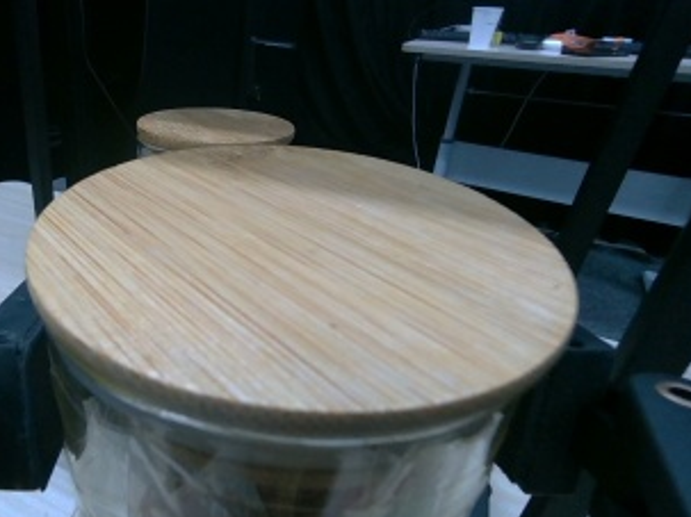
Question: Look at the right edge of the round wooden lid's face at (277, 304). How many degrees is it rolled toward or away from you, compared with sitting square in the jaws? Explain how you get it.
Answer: Normal (right, down, forward): (0.17, -0.84, -0.52)
Line between the fingertips: (0.97, 0.00, 0.26)
Result: away by 1°

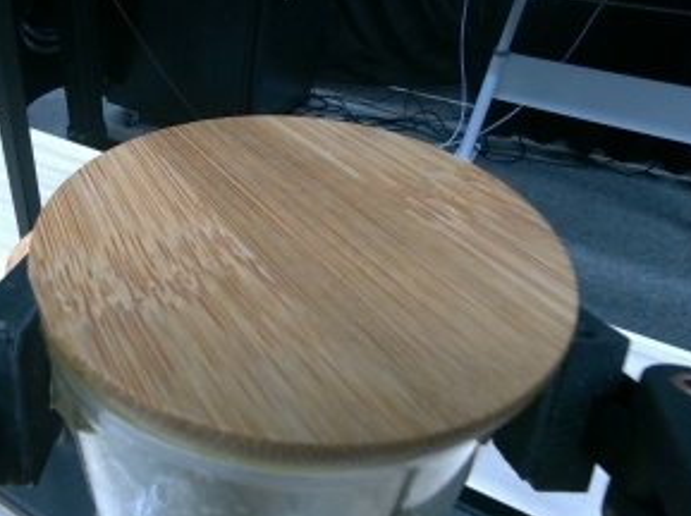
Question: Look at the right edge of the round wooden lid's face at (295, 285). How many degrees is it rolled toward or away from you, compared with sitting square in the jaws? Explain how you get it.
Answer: Normal (right, down, forward): (0.16, -0.75, -0.64)
Line between the fingertips: (0.97, 0.00, 0.25)
Result: 0°

